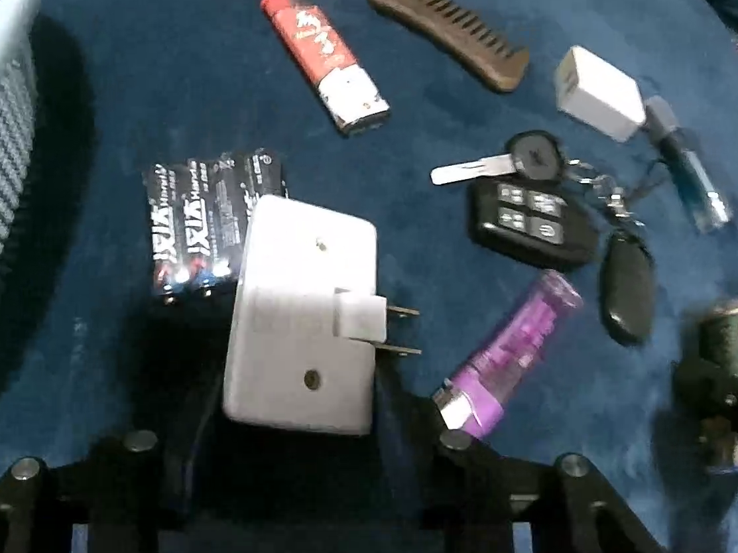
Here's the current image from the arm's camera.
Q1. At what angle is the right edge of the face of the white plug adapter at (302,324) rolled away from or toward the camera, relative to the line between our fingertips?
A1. Away from the camera by 14°.

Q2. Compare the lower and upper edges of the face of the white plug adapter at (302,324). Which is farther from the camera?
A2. The upper edge.

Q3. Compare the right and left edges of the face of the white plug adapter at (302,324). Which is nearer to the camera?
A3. The left edge.

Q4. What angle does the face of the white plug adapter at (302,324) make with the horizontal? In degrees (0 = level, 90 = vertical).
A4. 11°.

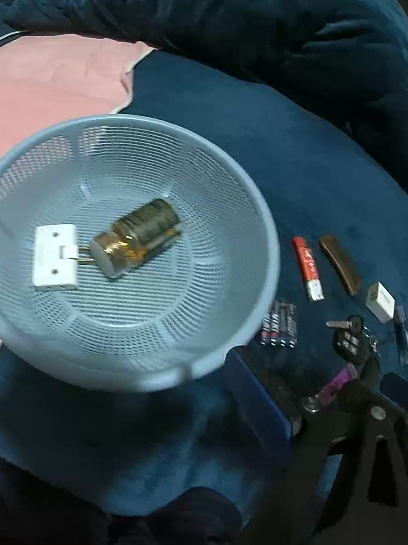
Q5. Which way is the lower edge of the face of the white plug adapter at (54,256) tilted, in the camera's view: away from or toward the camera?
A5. Toward the camera.

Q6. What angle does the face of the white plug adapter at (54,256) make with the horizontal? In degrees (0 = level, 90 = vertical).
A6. 2°.

